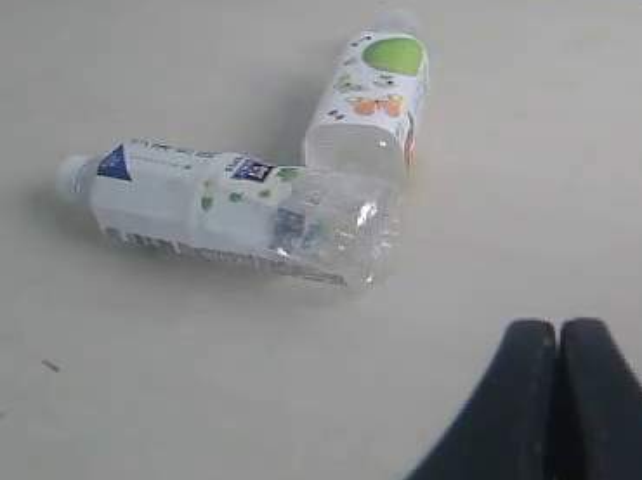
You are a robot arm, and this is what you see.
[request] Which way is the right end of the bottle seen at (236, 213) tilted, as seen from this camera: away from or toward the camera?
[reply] Toward.
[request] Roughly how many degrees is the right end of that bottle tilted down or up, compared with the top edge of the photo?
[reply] 10° down.
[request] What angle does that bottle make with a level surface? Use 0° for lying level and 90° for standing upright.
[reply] 1°.
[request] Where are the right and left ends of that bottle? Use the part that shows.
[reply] (395, 242) and (57, 180)
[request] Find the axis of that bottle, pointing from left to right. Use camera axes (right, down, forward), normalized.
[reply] x=0.89, y=0.19, z=-0.42
